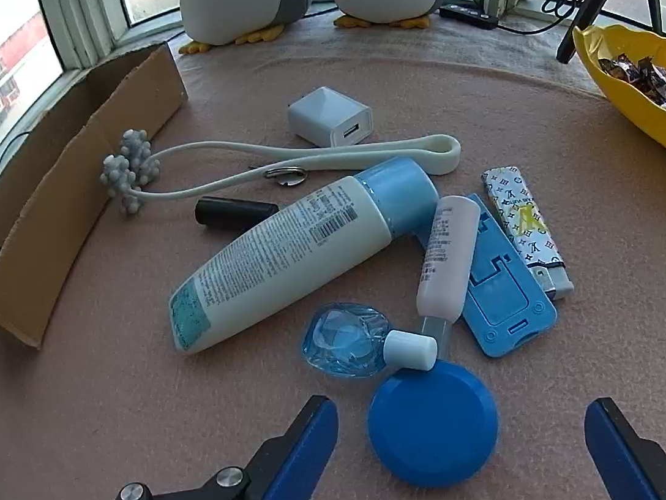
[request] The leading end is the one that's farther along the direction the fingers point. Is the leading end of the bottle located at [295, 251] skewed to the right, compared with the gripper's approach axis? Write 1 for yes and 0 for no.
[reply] 1
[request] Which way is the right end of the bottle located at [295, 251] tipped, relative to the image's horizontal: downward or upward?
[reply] Up
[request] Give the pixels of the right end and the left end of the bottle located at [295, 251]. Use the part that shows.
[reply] [430, 179] and [169, 335]
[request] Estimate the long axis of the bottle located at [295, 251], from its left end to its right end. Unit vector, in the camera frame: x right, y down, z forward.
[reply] [0.87, -0.48, 0.05]
